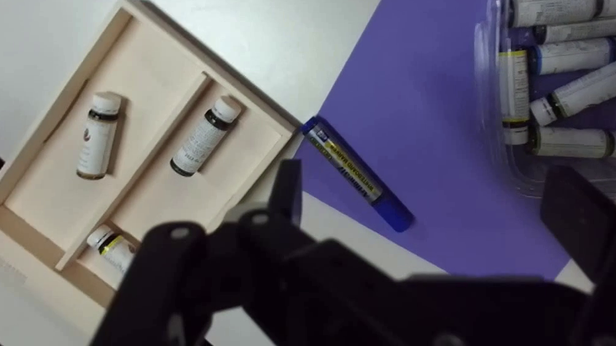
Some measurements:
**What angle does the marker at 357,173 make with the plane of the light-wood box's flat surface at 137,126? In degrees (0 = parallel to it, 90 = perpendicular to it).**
2°

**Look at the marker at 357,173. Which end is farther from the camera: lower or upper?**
lower

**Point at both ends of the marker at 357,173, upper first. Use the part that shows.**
308,120 and 407,228

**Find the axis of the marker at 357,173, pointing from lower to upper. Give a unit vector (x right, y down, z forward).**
x=-0.68, y=-0.72, z=-0.14

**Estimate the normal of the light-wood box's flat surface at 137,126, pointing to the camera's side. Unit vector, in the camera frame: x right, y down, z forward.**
x=-0.16, y=0.30, z=-0.94

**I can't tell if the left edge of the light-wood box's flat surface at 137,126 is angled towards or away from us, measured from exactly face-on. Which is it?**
away

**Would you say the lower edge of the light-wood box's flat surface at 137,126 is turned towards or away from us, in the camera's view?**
away

